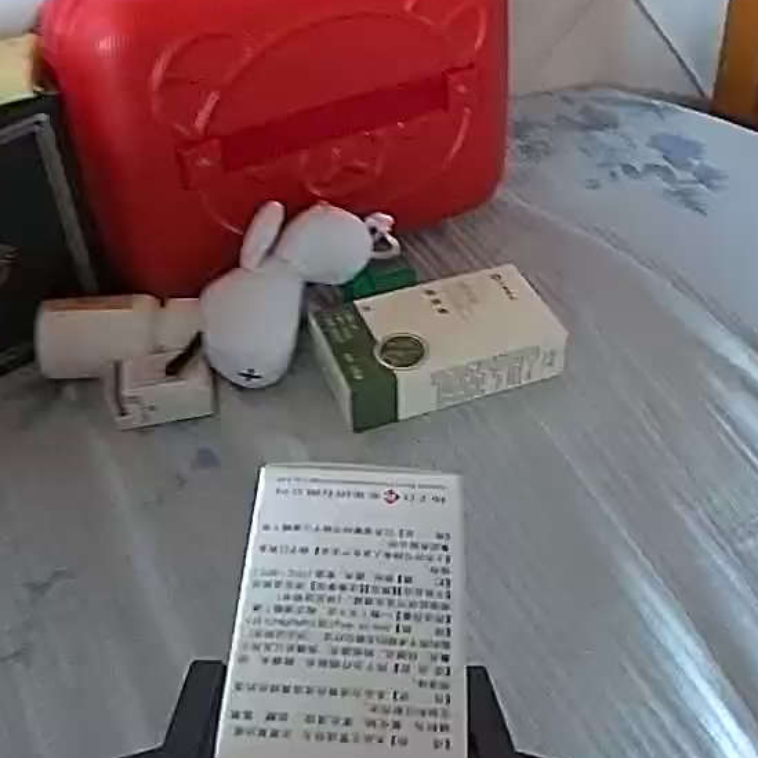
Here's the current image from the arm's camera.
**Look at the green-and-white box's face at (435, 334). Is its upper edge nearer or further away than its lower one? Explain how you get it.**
Normal (right, down, forward): x=-0.01, y=-0.70, z=-0.71
Result: further away

